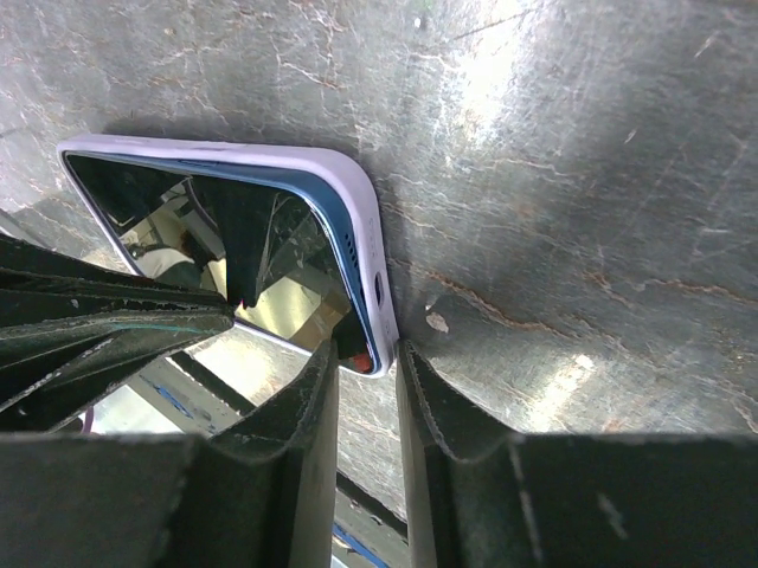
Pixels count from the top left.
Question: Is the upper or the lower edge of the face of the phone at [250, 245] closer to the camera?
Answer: The upper edge

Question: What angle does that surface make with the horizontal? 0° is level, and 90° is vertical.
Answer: 2 degrees

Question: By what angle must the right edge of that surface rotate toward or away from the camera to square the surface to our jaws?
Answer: Turn it 34 degrees away from the camera

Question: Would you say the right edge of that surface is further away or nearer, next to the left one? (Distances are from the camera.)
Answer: Nearer

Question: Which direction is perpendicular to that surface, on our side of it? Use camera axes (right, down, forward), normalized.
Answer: (-0.55, 0.58, -0.60)

